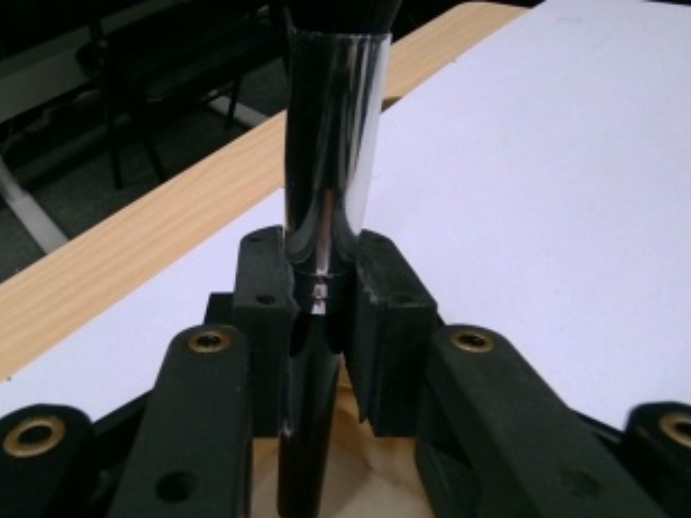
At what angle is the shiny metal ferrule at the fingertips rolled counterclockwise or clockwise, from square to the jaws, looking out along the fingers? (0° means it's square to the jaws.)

1 degree clockwise.

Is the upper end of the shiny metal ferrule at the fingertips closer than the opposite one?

Yep.

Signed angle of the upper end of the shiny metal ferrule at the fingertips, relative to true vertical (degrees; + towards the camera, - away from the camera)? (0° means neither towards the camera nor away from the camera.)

-15

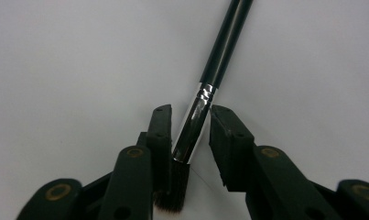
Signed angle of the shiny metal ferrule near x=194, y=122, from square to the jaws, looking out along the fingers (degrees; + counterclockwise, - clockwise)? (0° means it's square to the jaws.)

-22

